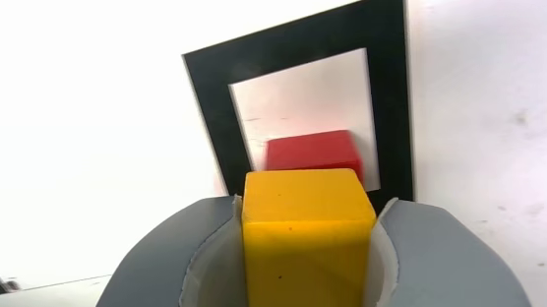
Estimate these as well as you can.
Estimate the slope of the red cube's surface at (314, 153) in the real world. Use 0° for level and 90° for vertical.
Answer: 87°
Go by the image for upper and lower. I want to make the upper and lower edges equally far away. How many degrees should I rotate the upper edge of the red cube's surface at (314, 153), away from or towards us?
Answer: Turn it 66° towards us
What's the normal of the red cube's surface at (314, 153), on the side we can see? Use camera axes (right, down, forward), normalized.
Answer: [-0.11, -0.91, -0.40]
